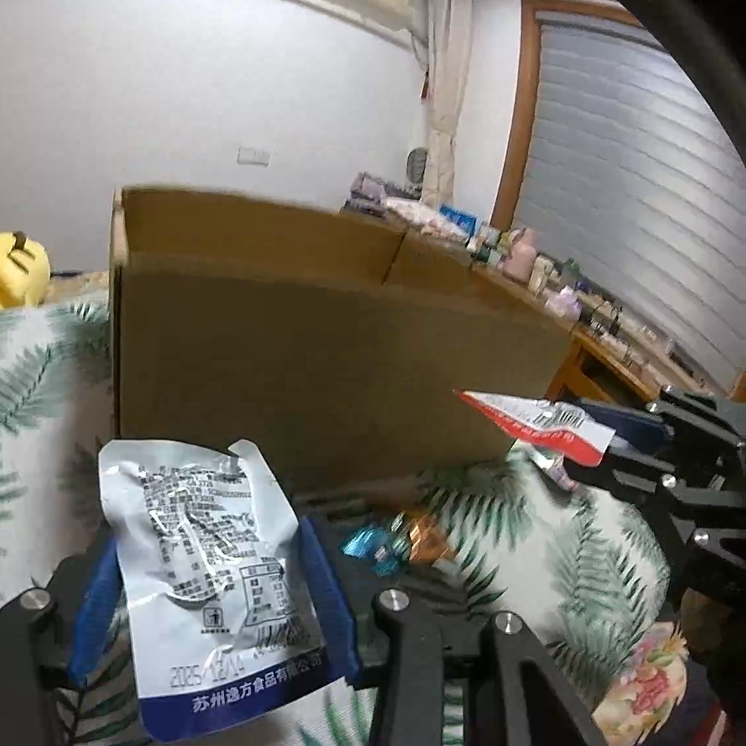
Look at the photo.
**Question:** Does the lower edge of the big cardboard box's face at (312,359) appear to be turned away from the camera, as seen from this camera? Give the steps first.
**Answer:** Normal (right, down, forward): [0.49, 0.58, -0.65]
Result: Yes

